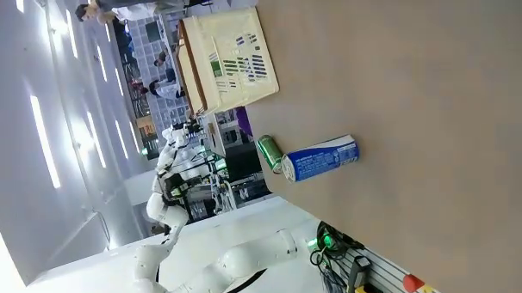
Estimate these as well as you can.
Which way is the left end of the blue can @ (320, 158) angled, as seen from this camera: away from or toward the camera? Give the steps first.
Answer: Ends: left (283, 172); right (357, 145)
Axis, right to left (right, down, forward): x=-0.92, y=0.33, z=-0.20
Result: toward the camera
